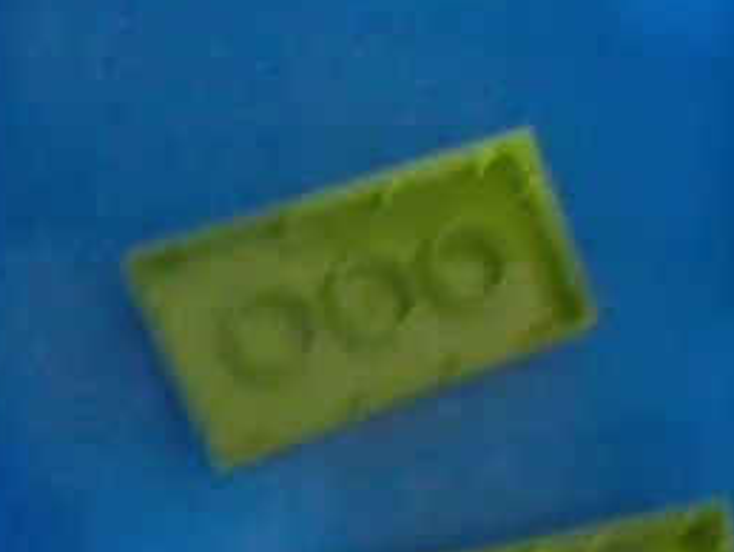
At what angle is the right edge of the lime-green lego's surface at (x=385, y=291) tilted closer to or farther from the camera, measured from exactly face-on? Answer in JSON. {"direction": "farther", "degrees": 12}
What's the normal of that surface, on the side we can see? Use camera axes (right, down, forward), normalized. x=0.19, y=-0.11, z=-0.98
